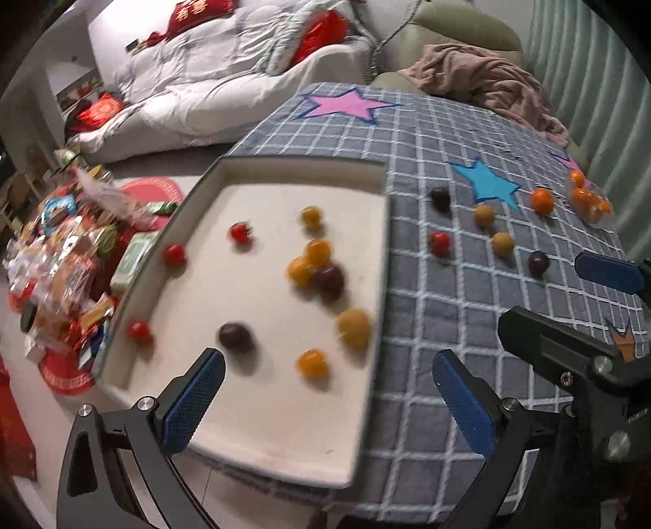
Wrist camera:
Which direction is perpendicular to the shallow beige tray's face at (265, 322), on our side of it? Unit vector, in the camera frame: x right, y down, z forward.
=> (-0.04, -0.57, -0.82)
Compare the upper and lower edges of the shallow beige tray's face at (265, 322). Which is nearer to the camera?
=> Lower.
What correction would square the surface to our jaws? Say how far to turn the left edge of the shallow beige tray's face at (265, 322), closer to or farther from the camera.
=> Turn it closer to the camera by 3 degrees.
